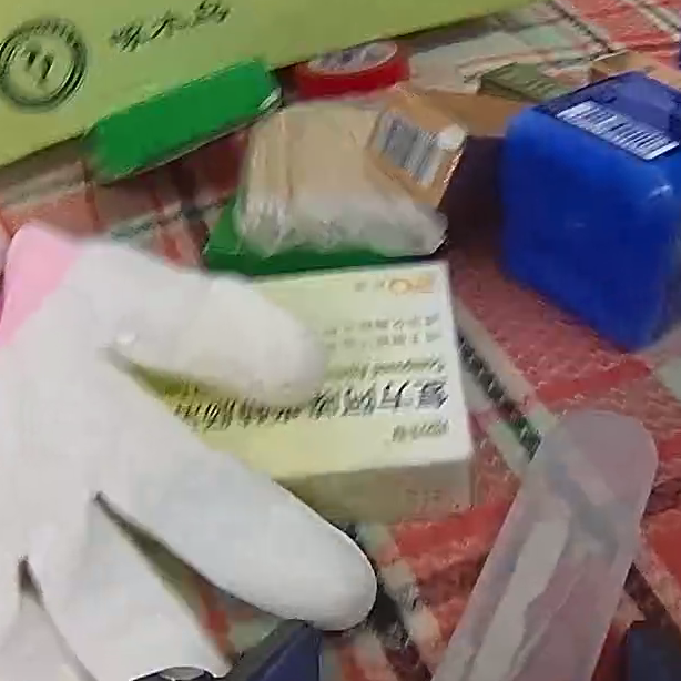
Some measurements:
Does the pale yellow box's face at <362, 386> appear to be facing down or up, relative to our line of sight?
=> Up.
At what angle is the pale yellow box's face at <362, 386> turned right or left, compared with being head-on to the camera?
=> 7° left.
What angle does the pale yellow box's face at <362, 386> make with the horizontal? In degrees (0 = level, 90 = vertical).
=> 1°.
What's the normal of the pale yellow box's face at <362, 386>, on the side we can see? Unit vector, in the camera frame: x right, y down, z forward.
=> [-0.10, -0.72, -0.69]
